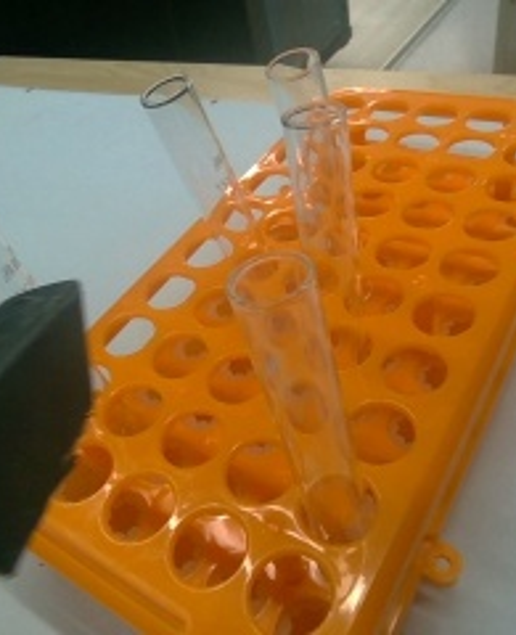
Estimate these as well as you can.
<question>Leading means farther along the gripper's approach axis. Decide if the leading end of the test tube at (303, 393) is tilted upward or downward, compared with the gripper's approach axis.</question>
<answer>Down</answer>
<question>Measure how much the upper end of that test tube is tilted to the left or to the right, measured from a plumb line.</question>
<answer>2° left</answer>
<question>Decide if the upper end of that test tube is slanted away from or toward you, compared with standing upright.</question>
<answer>Away</answer>
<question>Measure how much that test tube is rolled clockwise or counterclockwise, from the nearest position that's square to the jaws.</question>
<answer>14° CCW</answer>
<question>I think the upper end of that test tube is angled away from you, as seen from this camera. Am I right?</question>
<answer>No</answer>
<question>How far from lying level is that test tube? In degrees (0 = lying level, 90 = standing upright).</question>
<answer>81°</answer>
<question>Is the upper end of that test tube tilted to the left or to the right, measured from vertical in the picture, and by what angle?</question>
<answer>15° left</answer>
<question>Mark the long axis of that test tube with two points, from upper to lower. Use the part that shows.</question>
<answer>(264, 253) and (345, 543)</answer>
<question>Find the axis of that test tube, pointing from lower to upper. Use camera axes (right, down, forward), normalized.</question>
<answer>x=-0.24, y=-0.78, z=-0.58</answer>
